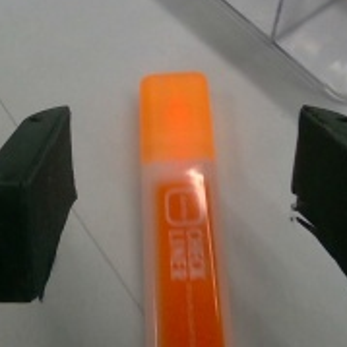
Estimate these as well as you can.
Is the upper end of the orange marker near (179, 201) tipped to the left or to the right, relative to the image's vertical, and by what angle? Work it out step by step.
Ends: upper (174, 73); lower (184, 346)
Result: To the left by 2 degrees.

